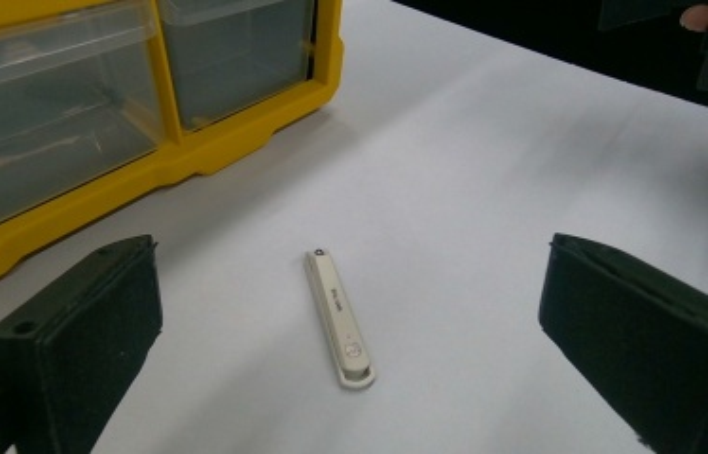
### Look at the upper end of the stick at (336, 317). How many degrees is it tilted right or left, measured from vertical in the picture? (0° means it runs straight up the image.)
20° left

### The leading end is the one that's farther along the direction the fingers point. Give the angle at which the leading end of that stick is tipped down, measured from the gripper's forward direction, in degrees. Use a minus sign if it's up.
-32

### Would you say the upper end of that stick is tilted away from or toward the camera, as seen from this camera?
Away from the camera

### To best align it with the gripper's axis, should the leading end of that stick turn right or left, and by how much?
Turn it 18° right

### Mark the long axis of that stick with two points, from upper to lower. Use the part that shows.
(312, 250) and (362, 388)

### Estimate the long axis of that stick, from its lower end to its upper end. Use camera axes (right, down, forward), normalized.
x=-0.34, y=-0.73, z=0.59

